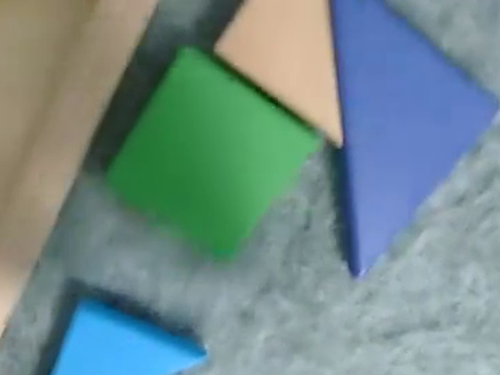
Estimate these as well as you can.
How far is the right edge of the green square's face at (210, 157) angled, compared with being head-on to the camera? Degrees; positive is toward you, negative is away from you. -3
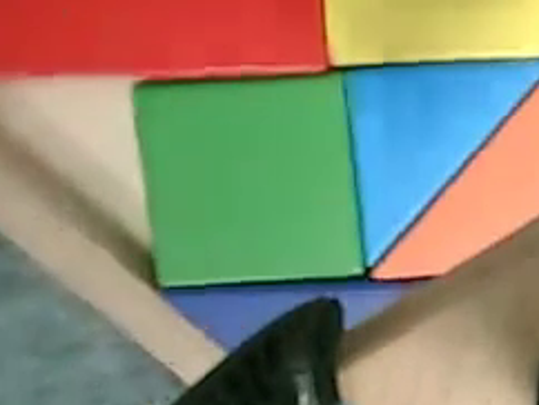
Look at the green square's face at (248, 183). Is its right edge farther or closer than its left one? Closer.
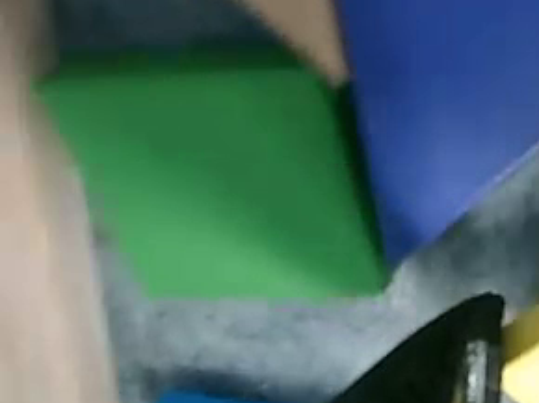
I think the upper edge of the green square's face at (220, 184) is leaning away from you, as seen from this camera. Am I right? Nope.
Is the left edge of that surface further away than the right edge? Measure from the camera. Yep.
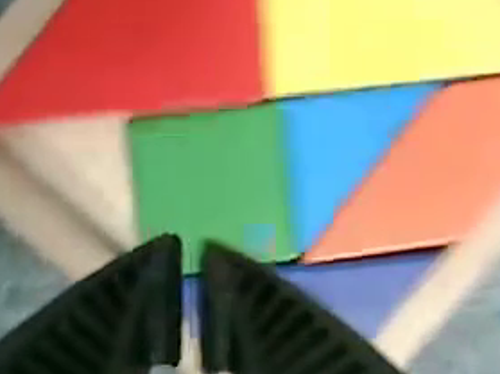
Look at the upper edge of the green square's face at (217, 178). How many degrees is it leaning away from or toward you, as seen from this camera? 9 degrees toward.
